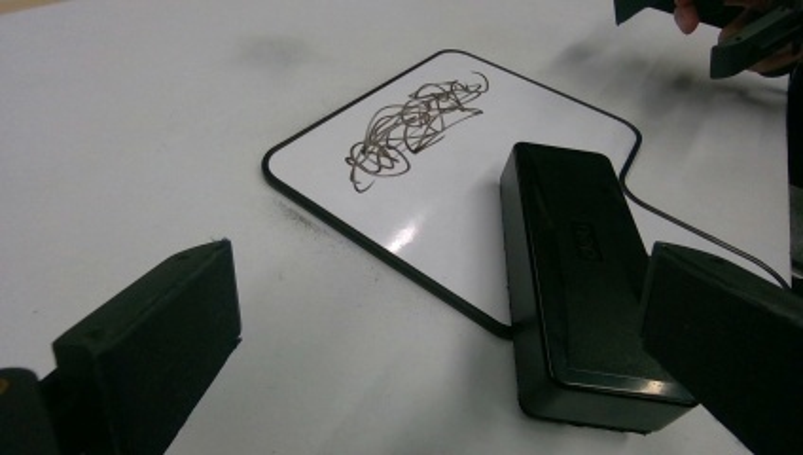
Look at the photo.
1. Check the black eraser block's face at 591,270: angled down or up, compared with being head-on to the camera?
Up.
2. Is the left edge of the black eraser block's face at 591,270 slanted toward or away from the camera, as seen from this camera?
Toward.
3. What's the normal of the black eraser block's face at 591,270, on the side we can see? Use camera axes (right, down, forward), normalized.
(0.10, -0.66, -0.75)
